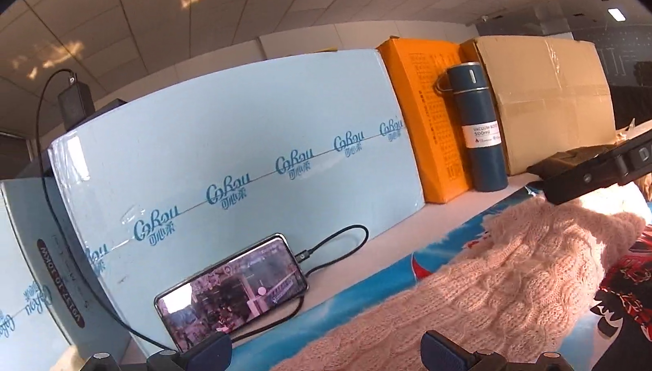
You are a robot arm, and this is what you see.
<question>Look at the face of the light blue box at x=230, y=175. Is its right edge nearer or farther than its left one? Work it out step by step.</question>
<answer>Normal (right, down, forward): [0.53, -0.08, -0.85]
Result: farther</answer>
